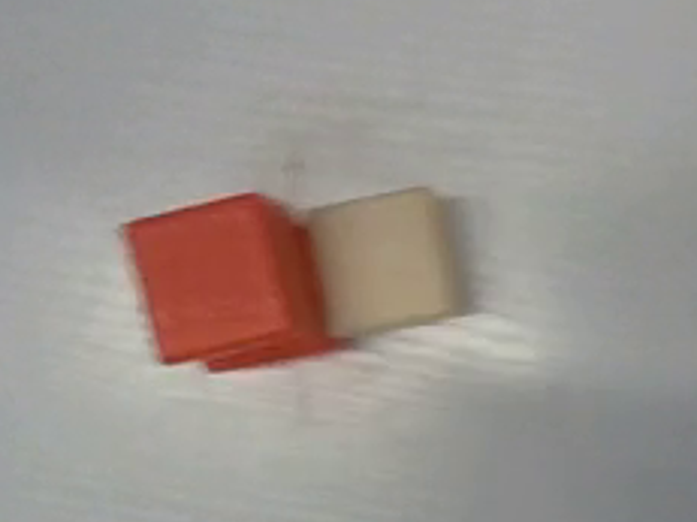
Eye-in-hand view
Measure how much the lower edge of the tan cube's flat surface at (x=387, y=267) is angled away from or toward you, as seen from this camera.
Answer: 5 degrees toward me.
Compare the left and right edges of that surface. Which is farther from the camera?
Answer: The left edge.
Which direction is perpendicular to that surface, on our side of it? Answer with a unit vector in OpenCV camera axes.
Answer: [-0.21, -0.08, -0.97]
